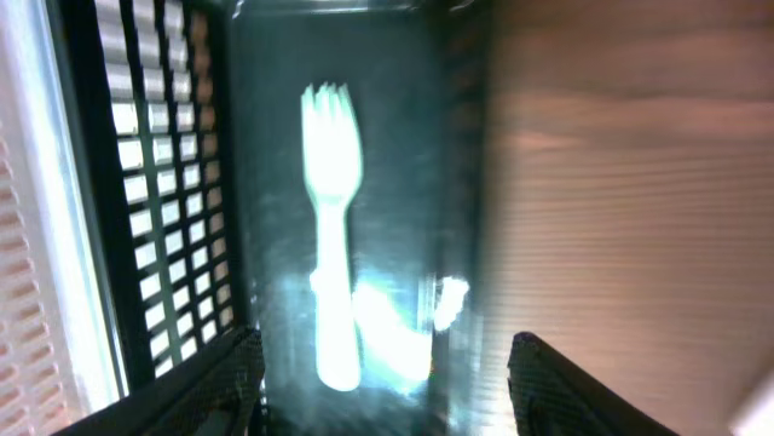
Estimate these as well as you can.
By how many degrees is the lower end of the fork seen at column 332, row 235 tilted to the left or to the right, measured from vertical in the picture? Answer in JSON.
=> {"direction": "right", "degrees": 1}
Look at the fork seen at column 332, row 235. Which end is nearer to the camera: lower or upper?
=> upper
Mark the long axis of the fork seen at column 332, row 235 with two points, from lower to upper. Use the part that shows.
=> column 335, row 391 and column 329, row 84
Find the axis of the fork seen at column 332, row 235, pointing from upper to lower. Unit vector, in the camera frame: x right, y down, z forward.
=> (-0.02, 0.97, 0.25)
